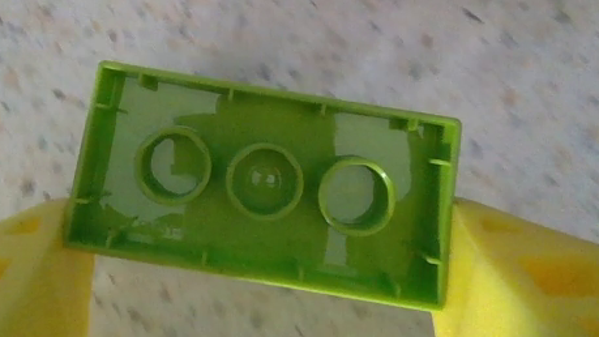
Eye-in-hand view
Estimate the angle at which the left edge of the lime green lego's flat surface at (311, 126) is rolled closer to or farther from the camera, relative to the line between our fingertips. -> Closer to the camera by 1 degree
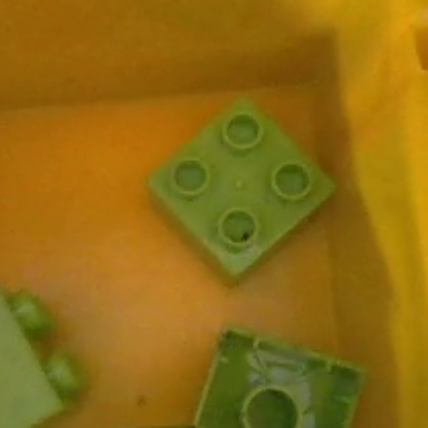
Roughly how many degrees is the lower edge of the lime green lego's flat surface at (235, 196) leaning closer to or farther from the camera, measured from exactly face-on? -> Closer to the camera by 11 degrees
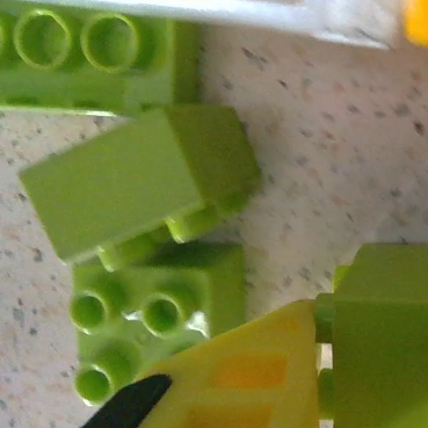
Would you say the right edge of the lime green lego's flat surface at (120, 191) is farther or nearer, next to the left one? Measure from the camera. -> Nearer
